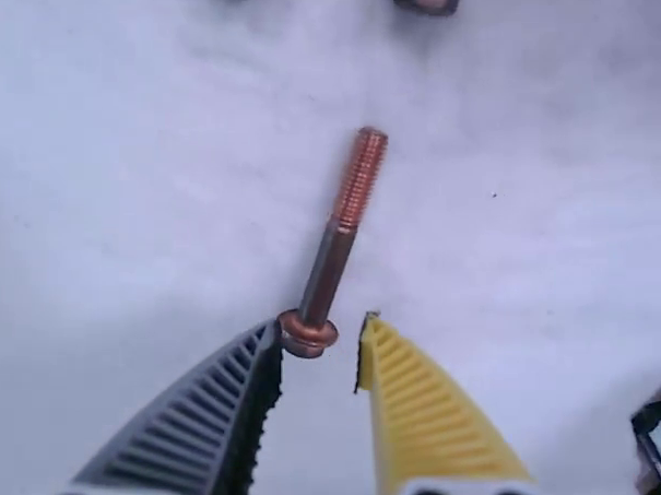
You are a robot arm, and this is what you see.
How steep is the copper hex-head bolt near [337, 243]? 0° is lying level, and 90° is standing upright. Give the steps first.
Ends: upper [377, 129]; lower [298, 356]
Axis, lower to upper (right, down, forward): [0.31, -0.90, -0.29]
Up: [0.10, 0.41, -0.91]
Result: 4°.
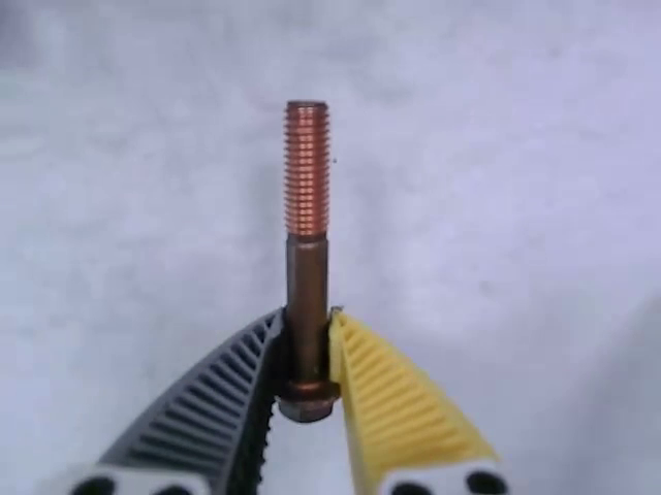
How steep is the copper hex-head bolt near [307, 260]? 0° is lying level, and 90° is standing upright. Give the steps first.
Ends: upper [307, 101]; lower [306, 422]
Axis, lower to upper (right, down, forward): [0.01, -0.97, -0.24]
Up: [-0.06, 0.38, -0.92]
Result: 8°.
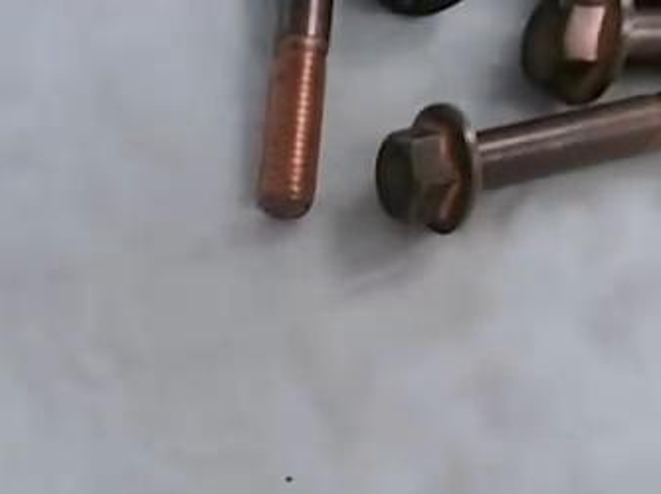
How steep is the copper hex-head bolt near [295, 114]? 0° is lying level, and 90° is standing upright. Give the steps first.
Ends: upper [309, 0]; lower [282, 218]
Axis, lower to upper (right, down, forward): [0.06, -0.90, 0.43]
Up: [0.20, -0.47, -0.86]
Result: 4°.
